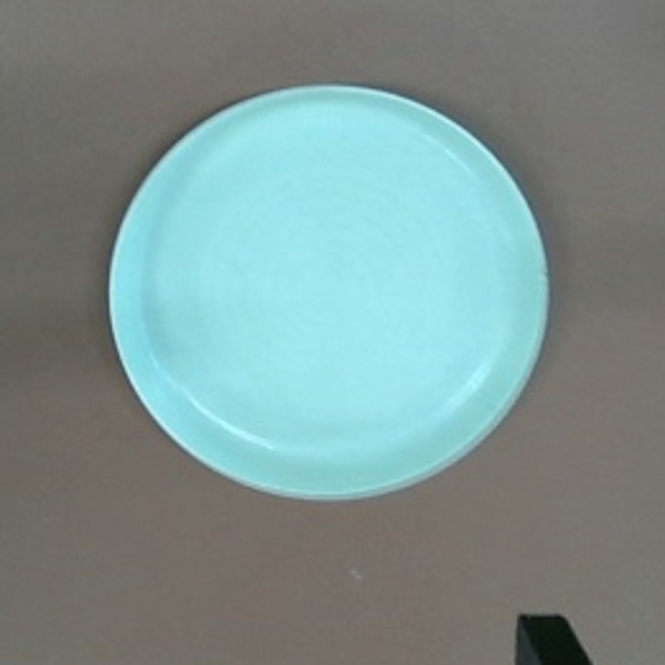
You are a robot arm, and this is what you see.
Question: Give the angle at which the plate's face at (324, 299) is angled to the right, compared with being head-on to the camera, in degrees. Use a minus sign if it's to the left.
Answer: 2

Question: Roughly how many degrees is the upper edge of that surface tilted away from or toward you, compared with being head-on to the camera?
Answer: Toward by 20°.

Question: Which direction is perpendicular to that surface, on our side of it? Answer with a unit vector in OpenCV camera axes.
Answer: (0.05, 0.37, -0.93)

